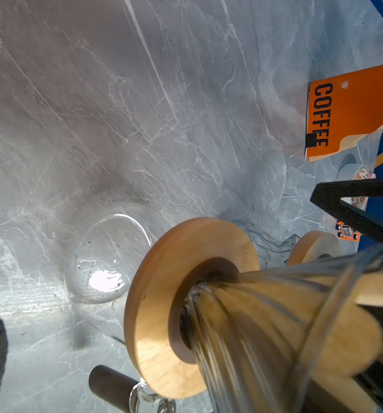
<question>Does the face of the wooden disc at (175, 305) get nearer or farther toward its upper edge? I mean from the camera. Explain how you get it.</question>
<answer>Normal (right, down, forward): (0.70, 0.12, -0.71)
Result: nearer</answer>
